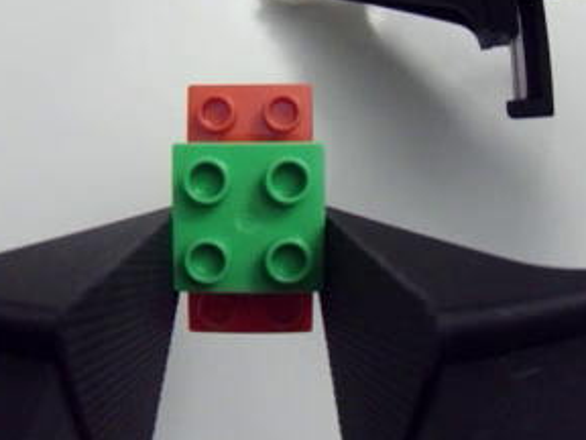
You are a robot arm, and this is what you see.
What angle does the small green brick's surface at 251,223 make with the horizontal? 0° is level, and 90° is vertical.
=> 12°
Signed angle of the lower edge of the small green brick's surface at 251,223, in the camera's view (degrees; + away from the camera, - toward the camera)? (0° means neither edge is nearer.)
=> -1
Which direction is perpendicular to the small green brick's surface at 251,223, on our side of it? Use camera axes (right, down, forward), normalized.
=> (0.07, -0.02, -1.00)
